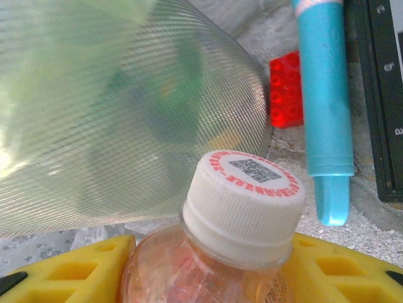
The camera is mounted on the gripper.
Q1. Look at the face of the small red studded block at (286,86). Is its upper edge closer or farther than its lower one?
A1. Farther

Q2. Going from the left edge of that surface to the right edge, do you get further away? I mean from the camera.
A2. No

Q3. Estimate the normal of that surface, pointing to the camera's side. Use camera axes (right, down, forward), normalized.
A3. [-0.70, -0.10, -0.71]

